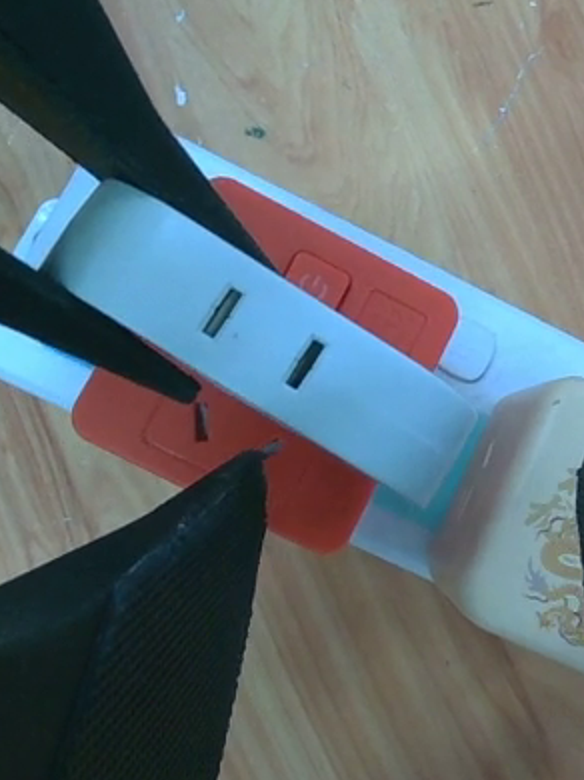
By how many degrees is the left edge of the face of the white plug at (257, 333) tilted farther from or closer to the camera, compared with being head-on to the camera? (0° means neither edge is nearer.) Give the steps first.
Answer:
Normal (right, down, forward): (-0.04, -0.02, -1.00)
Result: Farther from the camera by 4 deg
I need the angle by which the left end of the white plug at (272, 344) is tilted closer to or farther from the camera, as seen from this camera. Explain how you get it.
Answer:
Ends: left (76, 211); right (453, 466)
Axis, right to left (right, down, forward): (-0.83, -0.56, 0.04)
Result: Farther from the camera by 5 deg
